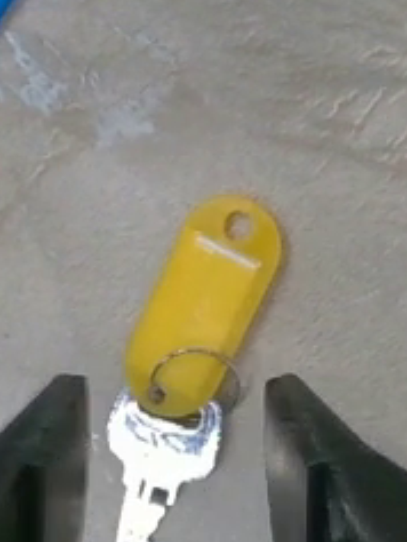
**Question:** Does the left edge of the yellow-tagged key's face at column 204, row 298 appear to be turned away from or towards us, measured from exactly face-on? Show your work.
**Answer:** Normal (right, down, forward): x=-0.25, y=-0.07, z=-0.97
Result: Away from us

